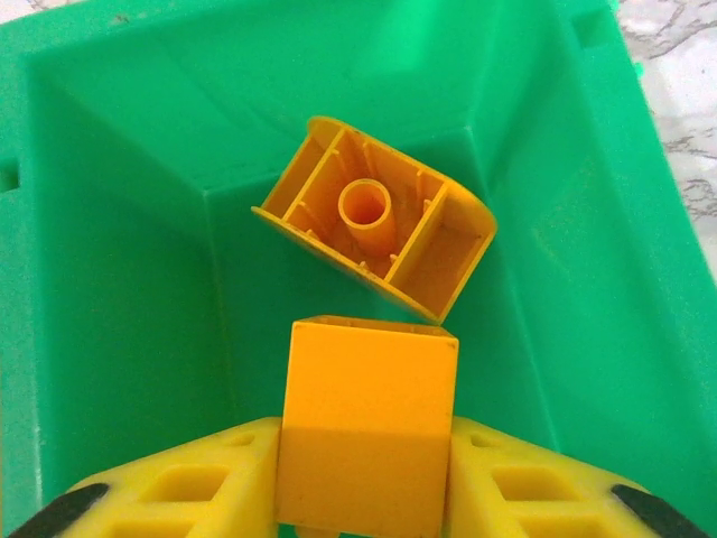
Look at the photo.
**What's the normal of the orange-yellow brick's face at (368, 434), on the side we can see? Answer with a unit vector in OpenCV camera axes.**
x=-0.09, y=-0.10, z=-0.99

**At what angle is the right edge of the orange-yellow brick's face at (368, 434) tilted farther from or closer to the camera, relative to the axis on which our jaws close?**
closer to the camera by 4 degrees

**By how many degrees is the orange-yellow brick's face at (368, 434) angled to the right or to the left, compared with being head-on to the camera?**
to the left by 4 degrees

